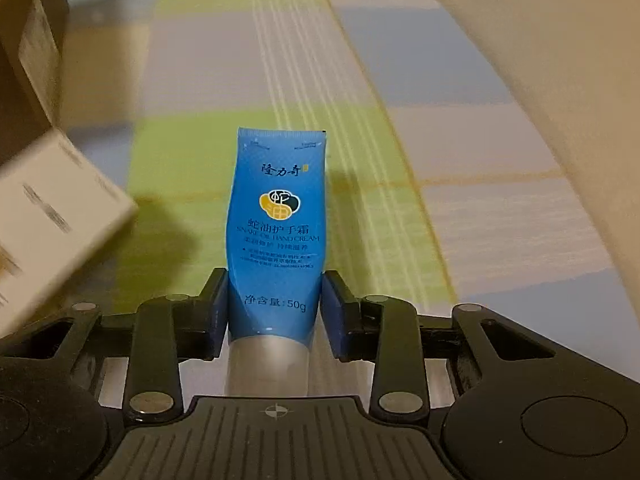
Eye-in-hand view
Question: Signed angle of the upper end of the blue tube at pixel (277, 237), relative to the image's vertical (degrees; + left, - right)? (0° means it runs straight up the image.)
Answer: -2

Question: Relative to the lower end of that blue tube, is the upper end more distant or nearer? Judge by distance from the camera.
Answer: more distant

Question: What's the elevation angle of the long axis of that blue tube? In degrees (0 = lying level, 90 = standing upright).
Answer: 2°

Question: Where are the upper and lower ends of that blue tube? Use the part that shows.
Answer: (280, 129) and (273, 344)

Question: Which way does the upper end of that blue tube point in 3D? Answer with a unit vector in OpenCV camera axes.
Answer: x=-0.03, y=-0.85, z=0.53

